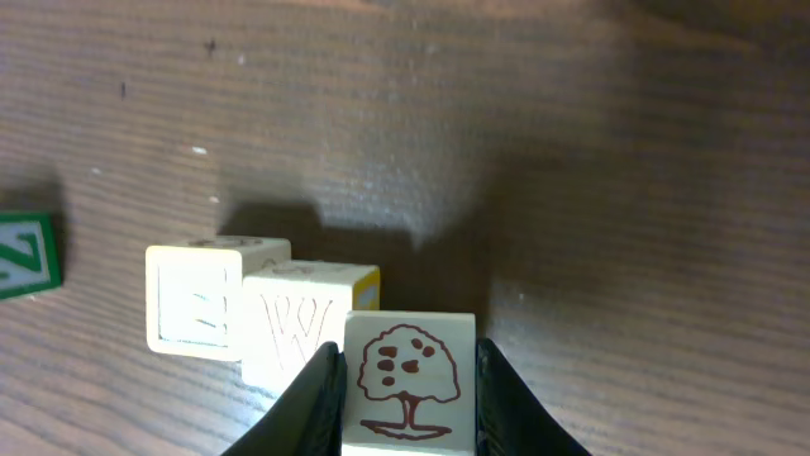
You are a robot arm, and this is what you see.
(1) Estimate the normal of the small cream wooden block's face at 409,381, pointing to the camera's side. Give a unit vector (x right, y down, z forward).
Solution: x=-0.05, y=-0.30, z=-0.95
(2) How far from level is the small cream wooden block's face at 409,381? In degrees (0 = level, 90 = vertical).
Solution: 22°
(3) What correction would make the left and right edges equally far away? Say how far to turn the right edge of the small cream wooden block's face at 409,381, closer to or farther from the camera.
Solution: turn it farther from the camera by 2°
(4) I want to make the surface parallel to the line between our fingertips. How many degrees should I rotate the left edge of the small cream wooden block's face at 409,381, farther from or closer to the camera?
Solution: turn it closer to the camera by 3°
